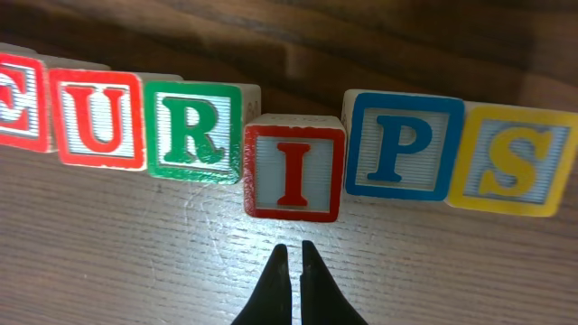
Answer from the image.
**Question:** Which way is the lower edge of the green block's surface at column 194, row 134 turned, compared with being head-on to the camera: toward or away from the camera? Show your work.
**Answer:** Normal (right, down, forward): x=-0.09, y=0.24, z=-0.97
Result: Away

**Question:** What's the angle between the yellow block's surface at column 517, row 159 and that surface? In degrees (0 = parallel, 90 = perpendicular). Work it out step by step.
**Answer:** Normal (right, down, forward): x=-0.09, y=0.25, z=-0.96
Other normal: x=-0.09, y=0.24, z=-0.97
Result: 1°

